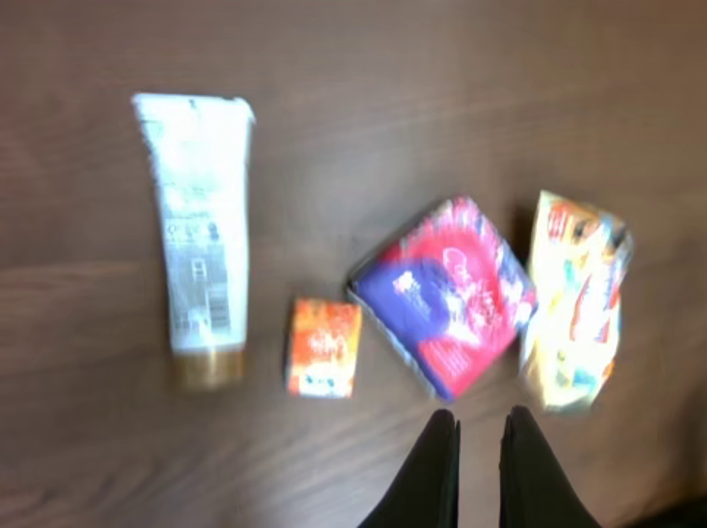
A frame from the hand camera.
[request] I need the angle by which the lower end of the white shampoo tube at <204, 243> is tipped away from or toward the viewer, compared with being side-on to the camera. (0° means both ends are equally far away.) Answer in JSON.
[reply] {"direction": "away", "degrees": 3}
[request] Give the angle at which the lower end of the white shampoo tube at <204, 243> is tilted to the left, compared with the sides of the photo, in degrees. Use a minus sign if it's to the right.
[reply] -2
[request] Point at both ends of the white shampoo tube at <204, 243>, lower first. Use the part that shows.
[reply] <210, 388> and <198, 94>
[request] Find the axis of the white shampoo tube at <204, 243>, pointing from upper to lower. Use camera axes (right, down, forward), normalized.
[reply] (0.01, 1.00, 0.09)
